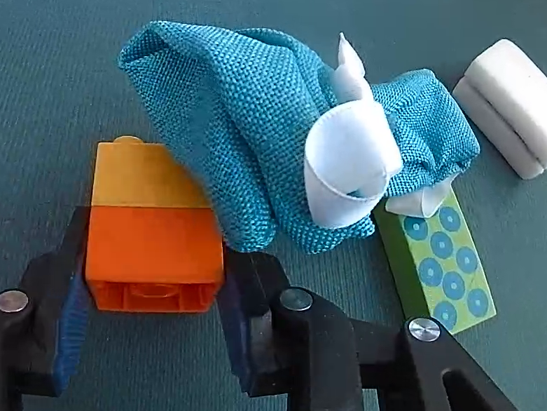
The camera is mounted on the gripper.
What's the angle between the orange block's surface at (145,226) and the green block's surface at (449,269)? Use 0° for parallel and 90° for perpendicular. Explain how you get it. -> Normal (right, down, forward): (0.22, -0.43, -0.87)
Other normal: (0.26, -0.44, -0.86)
Result: 3 degrees.
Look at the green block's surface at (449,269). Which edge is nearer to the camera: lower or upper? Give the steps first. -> Normal (right, down, forward): (0.26, -0.44, -0.86)
Result: Lower.
